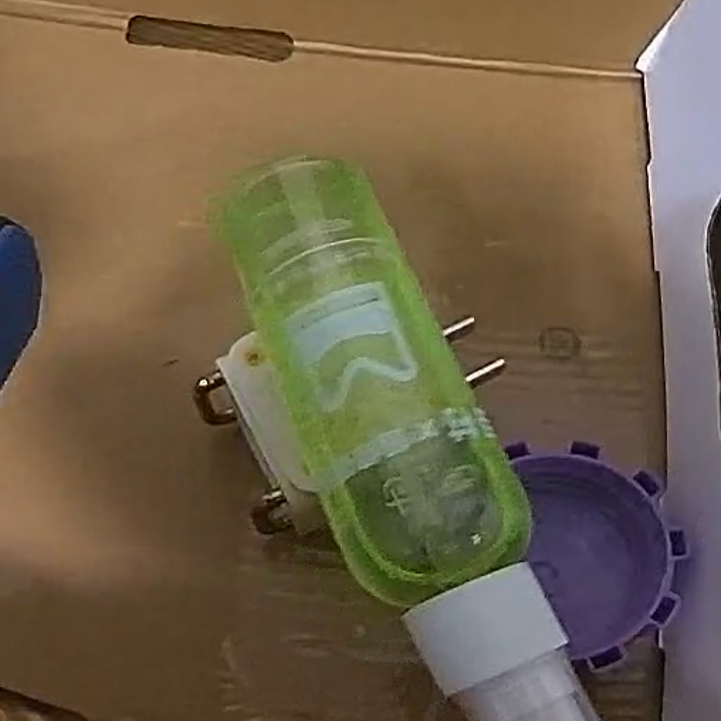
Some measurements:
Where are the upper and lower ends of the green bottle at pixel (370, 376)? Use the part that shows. (283, 160) and (464, 585)
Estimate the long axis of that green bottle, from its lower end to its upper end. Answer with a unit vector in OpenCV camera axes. x=-0.35, y=-0.87, z=0.34
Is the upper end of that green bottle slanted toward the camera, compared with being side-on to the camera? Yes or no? No
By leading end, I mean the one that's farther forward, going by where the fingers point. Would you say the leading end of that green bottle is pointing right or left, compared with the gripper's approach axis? Left
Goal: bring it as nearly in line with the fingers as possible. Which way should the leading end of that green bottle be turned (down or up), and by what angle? Turn it 28 degrees down
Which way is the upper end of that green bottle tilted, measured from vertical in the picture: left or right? Left
